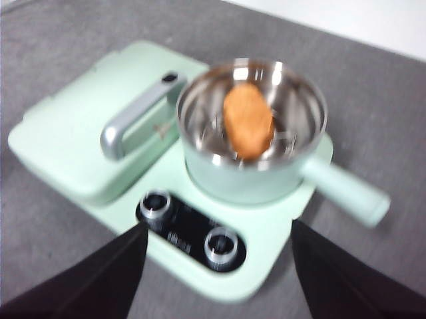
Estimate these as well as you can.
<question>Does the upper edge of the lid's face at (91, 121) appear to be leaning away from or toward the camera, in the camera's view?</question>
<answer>Away</answer>
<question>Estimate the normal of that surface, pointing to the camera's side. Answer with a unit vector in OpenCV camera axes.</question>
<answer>x=-0.03, y=-0.57, z=-0.82</answer>
